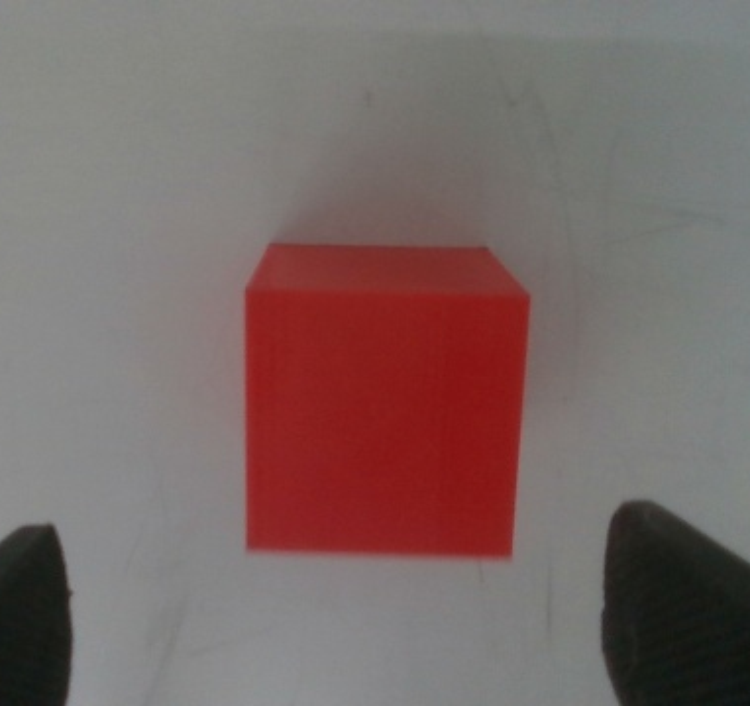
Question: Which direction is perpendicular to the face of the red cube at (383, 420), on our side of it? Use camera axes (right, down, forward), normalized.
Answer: (0.05, 0.26, -0.97)

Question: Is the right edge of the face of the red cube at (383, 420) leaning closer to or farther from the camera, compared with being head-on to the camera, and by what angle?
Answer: Farther by 3 degrees

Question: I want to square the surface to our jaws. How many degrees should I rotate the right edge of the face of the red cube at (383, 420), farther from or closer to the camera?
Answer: Turn it farther from the camera by 1 degree

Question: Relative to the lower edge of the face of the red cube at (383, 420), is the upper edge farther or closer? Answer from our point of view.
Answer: Closer

